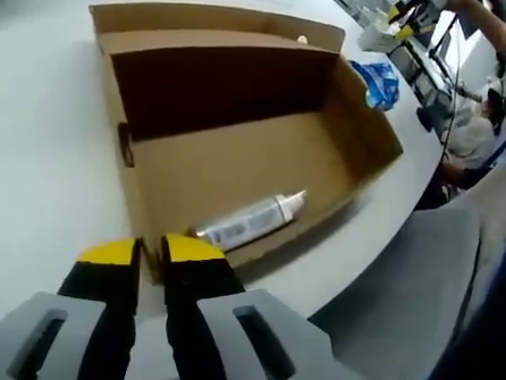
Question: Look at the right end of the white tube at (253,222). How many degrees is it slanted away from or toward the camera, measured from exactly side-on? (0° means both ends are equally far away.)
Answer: 34° away from the camera.

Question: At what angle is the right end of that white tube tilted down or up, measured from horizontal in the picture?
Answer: 22° up.

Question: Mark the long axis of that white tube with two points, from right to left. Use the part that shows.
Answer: (308,197) and (196,243)

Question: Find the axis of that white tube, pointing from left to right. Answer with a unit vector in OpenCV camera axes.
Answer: [0.79, -0.25, 0.56]

